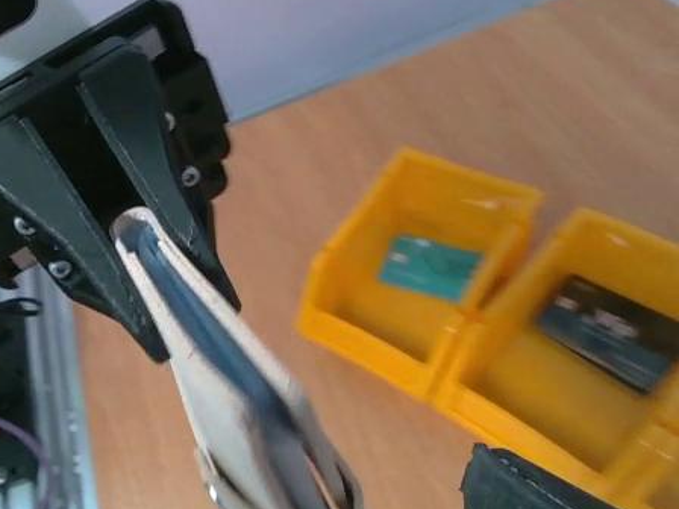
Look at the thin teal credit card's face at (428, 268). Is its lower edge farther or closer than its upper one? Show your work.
Normal (right, down, forward): [-0.09, -0.56, -0.82]
Result: closer
